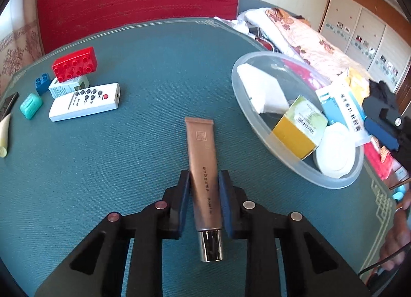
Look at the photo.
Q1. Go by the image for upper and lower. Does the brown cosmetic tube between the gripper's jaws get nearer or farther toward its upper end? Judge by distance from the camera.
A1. farther

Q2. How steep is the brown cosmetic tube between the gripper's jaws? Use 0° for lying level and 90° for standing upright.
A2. 2 degrees

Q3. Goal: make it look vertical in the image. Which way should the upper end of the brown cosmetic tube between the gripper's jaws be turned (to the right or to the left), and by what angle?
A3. turn it 5 degrees to the right

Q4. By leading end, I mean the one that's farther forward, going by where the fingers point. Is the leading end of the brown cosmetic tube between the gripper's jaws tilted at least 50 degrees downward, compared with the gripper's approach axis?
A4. no

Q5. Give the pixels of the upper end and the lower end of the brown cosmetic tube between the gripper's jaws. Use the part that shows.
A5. <198, 116> and <211, 261>

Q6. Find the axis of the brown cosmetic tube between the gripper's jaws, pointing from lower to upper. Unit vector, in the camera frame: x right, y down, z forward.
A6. x=-0.09, y=-0.88, z=0.47

